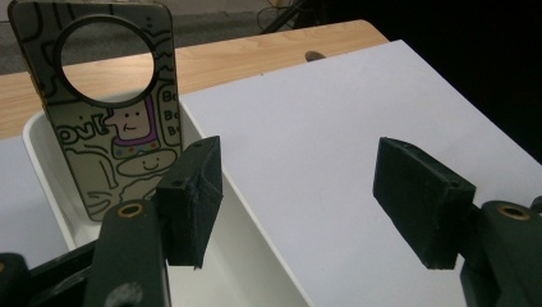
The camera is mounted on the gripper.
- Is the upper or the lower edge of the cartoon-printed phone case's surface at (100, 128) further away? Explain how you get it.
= Normal (right, down, forward): (0.51, 0.56, -0.66)
Result: Lower.
